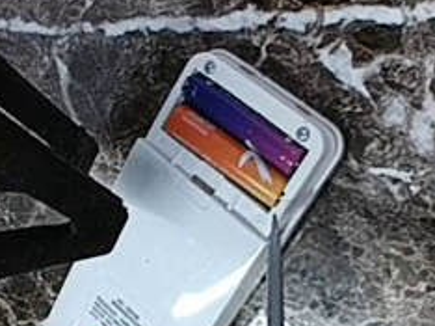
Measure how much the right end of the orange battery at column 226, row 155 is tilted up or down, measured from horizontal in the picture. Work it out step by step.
Ends: right column 280, row 197; left column 171, row 113
Result: Down by 38 deg.
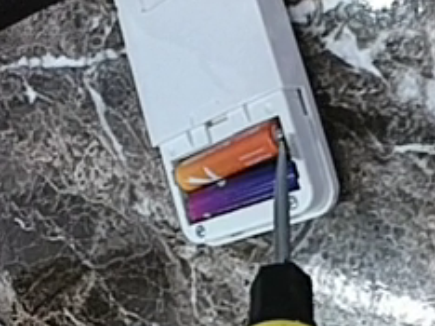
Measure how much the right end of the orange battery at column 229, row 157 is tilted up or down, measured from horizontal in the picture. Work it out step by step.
Ends: right column 281, row 135; left column 176, row 180
Result: Up by 23 deg.
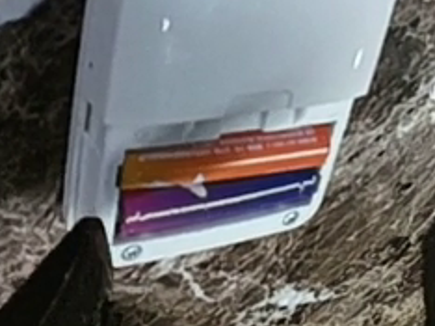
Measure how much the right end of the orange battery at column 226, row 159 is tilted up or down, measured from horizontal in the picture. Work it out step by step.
Ends: right column 334, row 142; left column 117, row 172
Result: Up by 8 deg.
